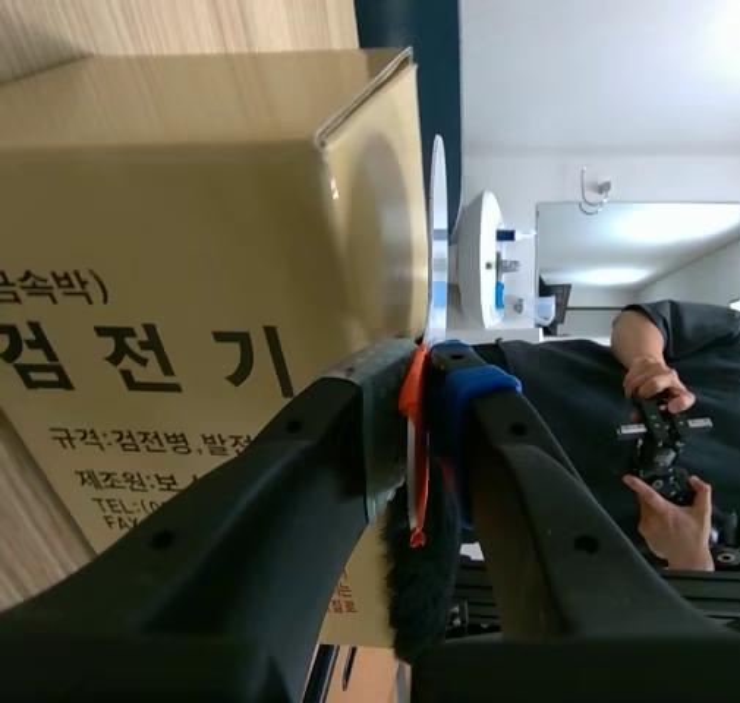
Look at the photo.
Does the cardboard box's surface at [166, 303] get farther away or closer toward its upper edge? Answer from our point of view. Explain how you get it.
Normal (right, down, forward): x=-0.22, y=0.58, z=-0.78
Result: closer
